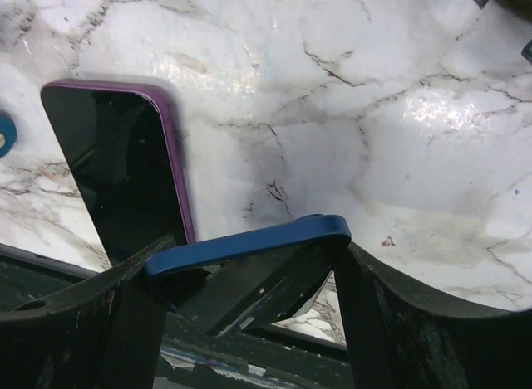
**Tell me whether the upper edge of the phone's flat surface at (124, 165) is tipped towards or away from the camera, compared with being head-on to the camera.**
towards the camera

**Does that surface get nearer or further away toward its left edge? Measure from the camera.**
further away

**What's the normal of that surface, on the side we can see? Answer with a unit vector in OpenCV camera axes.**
(-0.24, 0.57, -0.79)

